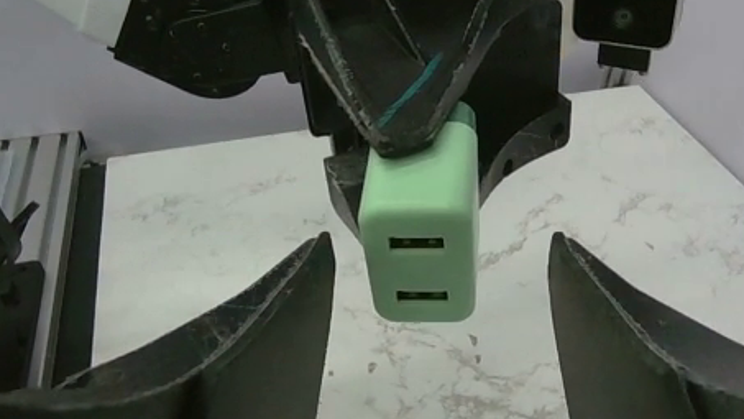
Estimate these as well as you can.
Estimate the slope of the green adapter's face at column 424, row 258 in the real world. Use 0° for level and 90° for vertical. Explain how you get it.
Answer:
Normal (right, down, forward): [-0.15, 0.65, -0.75]
Up: [0.00, -0.74, -0.68]
Result: 88°
